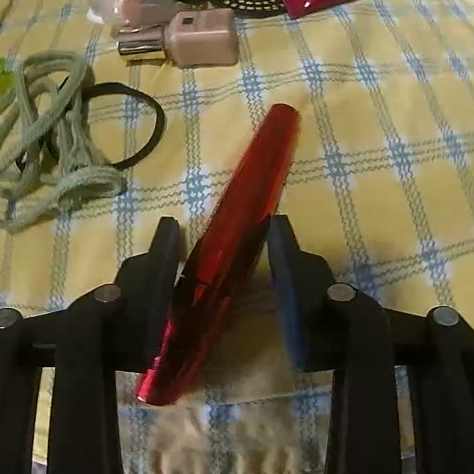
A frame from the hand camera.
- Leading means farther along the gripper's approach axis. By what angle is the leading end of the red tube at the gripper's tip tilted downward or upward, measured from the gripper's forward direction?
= 41 deg upward.
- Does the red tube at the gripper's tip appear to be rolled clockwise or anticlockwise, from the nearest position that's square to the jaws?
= Clockwise.
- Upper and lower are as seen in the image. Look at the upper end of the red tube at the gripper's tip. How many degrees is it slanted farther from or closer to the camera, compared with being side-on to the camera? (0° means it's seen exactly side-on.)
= 17 deg farther from the camera.
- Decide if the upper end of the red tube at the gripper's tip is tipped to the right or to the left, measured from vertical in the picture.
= To the right.
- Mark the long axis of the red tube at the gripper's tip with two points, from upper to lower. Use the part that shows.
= x=288, y=105 and x=153, y=406
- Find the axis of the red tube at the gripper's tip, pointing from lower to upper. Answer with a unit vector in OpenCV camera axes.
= [0.37, -0.88, 0.30]
